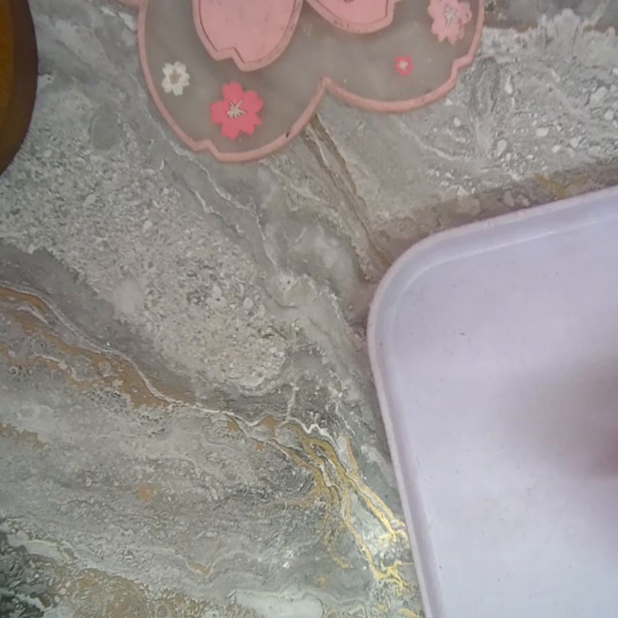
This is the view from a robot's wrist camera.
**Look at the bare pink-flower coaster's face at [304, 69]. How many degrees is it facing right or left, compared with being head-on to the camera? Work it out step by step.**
Normal (right, down, forward): x=-0.12, y=0.04, z=-0.99
Result: left by 7°

